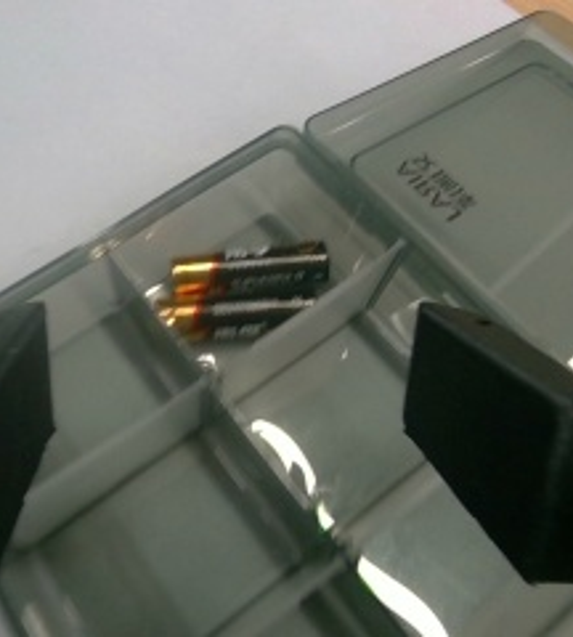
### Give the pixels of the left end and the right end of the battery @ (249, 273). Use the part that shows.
(172, 281) and (328, 265)

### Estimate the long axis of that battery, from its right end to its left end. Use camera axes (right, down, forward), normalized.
(-0.97, 0.11, -0.23)

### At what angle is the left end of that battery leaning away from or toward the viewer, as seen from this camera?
11° toward the viewer

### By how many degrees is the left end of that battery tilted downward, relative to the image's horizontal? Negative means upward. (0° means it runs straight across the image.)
6

